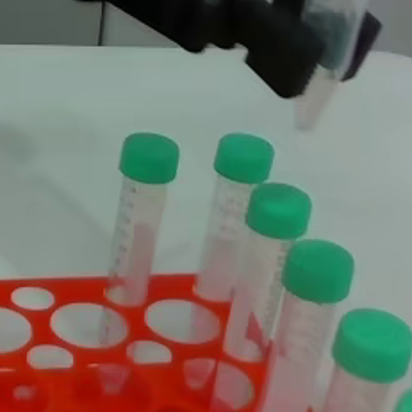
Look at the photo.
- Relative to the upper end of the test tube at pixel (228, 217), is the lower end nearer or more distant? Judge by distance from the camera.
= more distant
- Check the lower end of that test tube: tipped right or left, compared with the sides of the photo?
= left
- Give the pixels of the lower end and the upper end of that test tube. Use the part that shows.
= (212, 301) and (244, 133)
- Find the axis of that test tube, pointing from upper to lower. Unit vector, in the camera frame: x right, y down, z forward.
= [-0.15, 0.86, 0.49]
